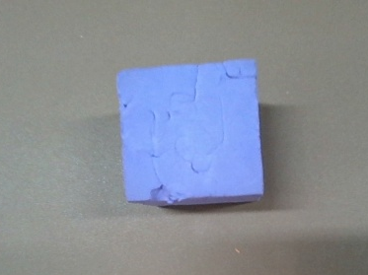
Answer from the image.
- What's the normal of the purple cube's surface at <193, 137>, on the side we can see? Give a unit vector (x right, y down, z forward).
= (-0.15, -0.19, -0.97)
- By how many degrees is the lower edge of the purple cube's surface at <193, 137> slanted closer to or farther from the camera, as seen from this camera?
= 11 degrees closer to the camera.
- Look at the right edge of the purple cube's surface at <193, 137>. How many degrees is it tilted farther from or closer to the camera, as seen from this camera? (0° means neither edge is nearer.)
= 7 degrees closer to the camera.
